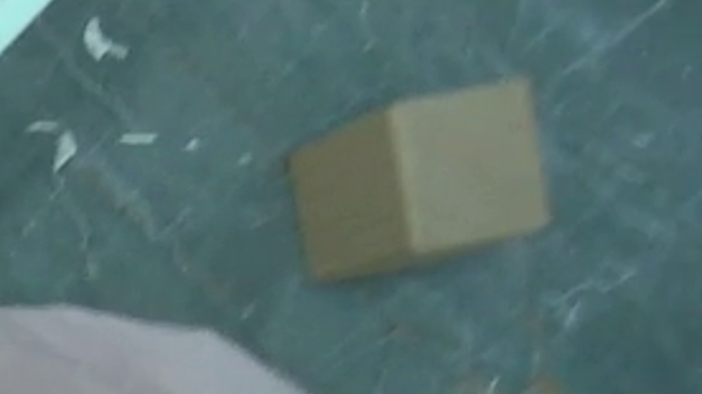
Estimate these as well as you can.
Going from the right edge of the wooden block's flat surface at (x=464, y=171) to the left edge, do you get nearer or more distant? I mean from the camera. Nearer.
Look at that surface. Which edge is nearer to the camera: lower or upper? Lower.
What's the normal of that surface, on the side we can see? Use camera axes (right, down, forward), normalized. (0.61, -0.24, -0.75)
